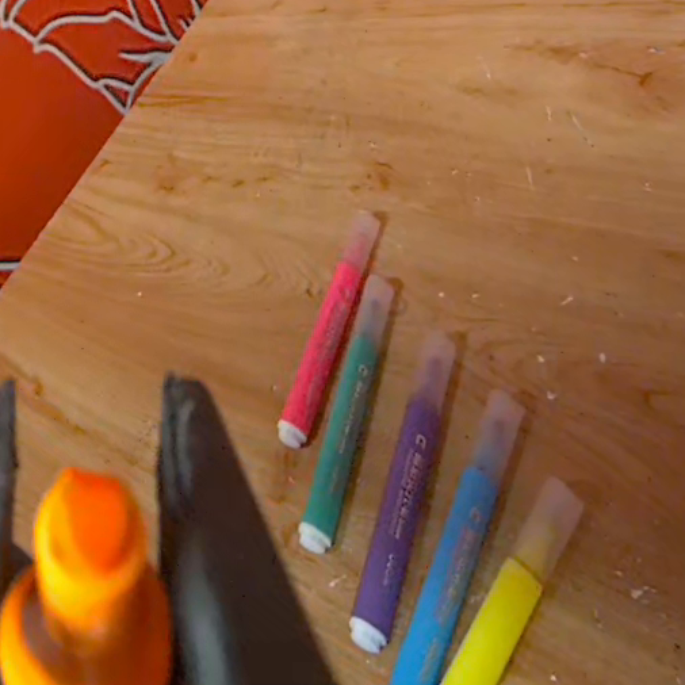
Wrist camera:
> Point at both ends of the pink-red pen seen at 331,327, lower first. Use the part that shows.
289,447 and 371,213
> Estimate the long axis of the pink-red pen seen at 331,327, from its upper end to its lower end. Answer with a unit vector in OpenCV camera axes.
[-0.35, 0.82, -0.46]
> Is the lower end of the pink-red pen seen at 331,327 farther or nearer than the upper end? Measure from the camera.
Nearer.
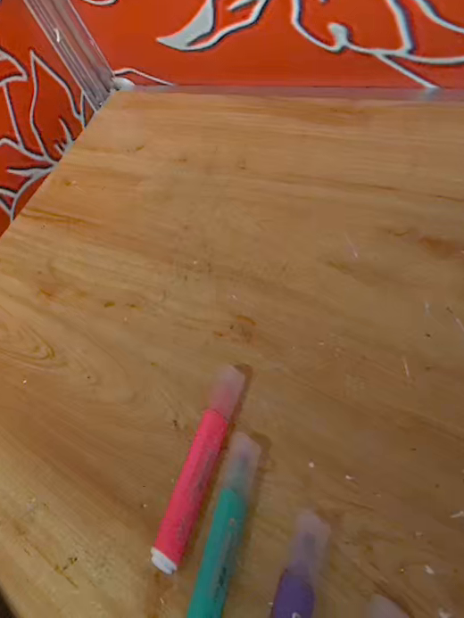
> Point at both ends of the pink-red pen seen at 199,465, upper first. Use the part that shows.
235,367 and 161,570
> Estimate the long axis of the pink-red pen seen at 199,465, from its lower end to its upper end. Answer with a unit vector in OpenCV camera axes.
[0.35, -0.78, 0.53]
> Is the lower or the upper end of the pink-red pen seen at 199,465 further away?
The upper end.
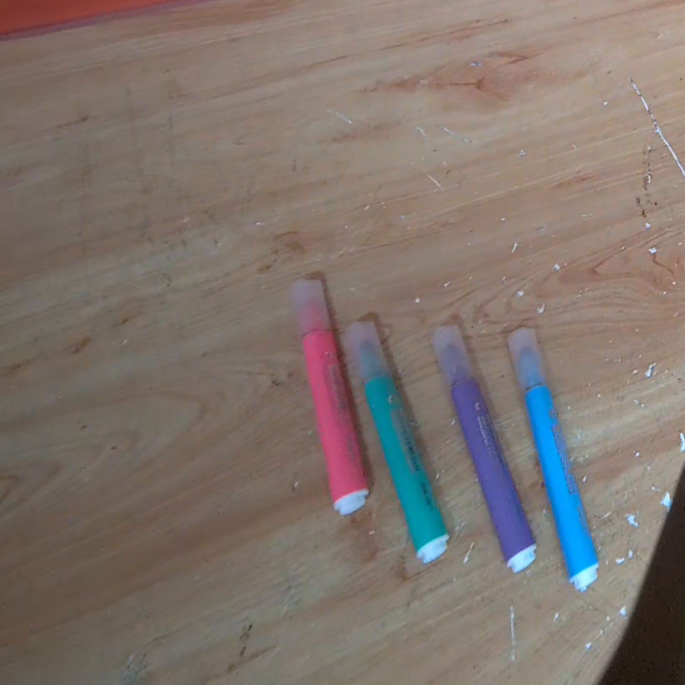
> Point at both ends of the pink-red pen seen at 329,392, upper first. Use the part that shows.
305,278 and 354,511
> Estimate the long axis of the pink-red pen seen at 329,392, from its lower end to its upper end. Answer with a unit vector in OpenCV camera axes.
[-0.24, -0.85, 0.47]
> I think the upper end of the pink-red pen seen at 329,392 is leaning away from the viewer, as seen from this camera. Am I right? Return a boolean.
True
